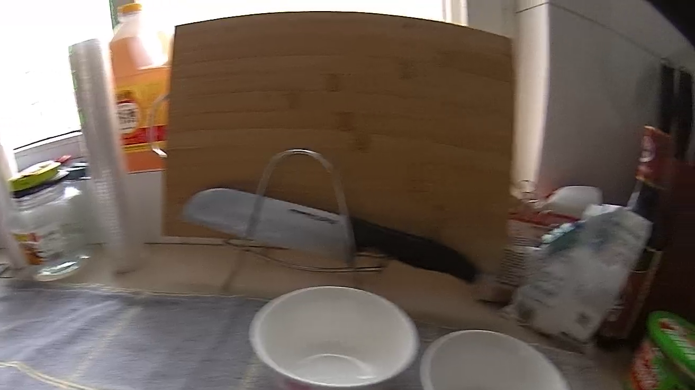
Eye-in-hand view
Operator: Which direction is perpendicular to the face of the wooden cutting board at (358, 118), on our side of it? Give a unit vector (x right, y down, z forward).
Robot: x=-0.08, y=-0.03, z=-1.00
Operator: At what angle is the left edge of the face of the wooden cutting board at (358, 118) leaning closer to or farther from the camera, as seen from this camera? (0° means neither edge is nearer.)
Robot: 3° farther
